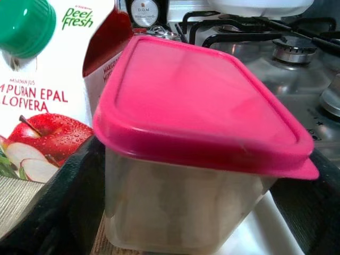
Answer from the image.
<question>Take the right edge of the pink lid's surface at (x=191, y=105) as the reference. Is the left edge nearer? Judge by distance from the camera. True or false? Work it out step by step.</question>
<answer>Normal (right, down, forward): (0.20, -0.78, -0.59)
Result: true</answer>
